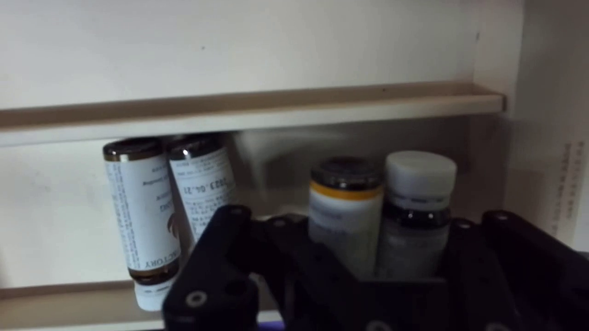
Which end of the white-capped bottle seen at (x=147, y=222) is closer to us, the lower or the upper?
the upper end
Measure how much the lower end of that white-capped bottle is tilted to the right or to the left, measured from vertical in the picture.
to the right by 9°
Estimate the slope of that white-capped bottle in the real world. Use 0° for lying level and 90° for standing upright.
1°
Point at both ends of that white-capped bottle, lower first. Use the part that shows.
(x=161, y=309) and (x=134, y=138)
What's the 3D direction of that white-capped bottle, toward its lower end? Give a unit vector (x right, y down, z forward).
(0.03, 0.96, 0.27)
